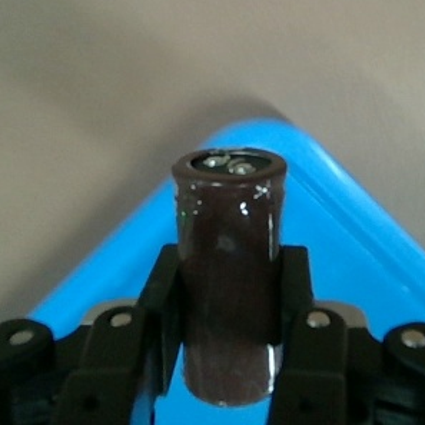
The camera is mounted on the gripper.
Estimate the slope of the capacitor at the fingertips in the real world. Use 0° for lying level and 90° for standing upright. 0 deg
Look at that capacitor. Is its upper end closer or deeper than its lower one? closer
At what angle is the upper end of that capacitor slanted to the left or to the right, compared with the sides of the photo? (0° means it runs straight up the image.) 2 deg to the right
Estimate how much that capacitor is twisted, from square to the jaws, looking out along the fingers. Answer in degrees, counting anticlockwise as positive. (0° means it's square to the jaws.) -3
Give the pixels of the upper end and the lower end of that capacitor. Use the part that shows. (236,147) and (227,407)
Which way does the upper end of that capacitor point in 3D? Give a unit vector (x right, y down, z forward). x=0.02, y=-0.93, z=-0.37
